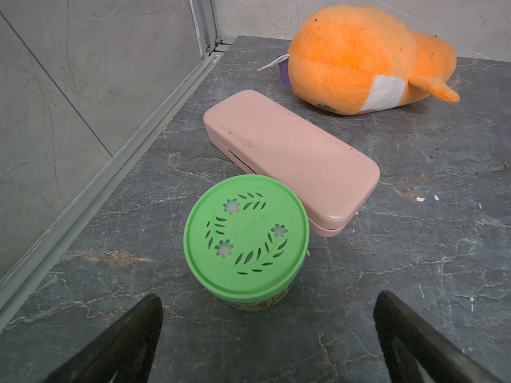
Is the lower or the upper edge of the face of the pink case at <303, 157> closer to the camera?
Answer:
The lower edge
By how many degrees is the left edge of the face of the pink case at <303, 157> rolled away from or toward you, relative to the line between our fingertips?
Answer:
2° away from me
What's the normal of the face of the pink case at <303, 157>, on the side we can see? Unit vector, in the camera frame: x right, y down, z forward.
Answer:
(-0.08, -0.56, -0.82)
